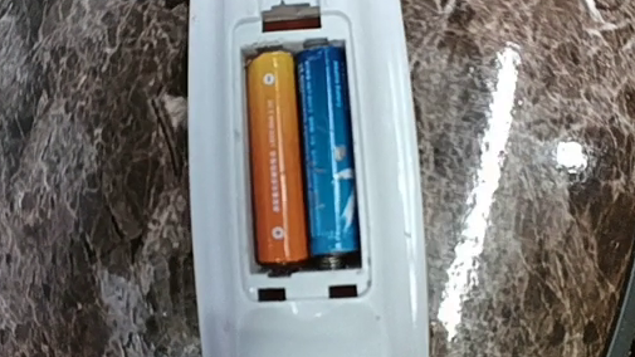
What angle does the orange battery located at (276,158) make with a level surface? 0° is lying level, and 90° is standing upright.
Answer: 1°
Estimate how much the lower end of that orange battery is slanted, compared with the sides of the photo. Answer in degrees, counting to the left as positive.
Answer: -4
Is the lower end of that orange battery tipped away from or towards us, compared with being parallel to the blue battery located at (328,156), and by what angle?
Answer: 1° towards us
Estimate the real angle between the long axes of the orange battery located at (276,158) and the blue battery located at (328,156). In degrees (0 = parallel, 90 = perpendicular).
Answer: 1°
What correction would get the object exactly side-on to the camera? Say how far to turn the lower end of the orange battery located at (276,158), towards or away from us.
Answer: turn it 9° away from us
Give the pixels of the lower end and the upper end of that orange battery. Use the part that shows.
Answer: (285,264) and (270,52)
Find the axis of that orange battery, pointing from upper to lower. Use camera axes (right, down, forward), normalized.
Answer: x=0.08, y=0.99, z=-0.09
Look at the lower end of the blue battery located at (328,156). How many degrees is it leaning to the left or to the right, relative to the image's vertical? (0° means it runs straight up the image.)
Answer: 4° to the right
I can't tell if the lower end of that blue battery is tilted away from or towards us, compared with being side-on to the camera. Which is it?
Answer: towards us
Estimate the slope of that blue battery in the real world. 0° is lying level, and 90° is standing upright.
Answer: 0°
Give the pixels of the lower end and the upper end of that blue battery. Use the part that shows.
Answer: (335,265) and (320,46)
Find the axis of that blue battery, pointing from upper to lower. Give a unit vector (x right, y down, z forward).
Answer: x=0.07, y=0.99, z=-0.08
